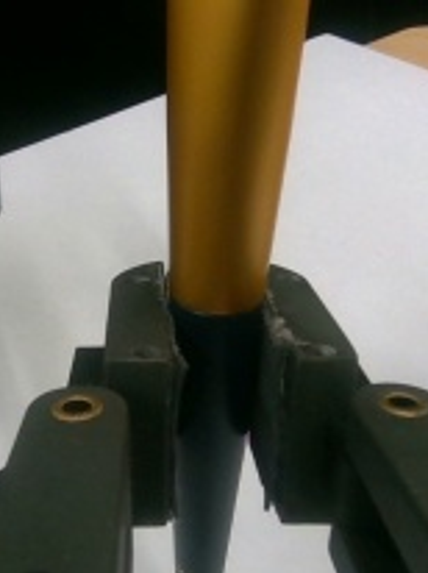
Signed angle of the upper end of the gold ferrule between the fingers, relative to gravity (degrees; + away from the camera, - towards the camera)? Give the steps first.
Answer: Ends: upper (x=230, y=0); lower (x=217, y=312)
Axis, lower to upper (right, down, forward): [0.03, -0.82, -0.57]
Up: [-0.14, -0.75, -0.64]
Result: 5
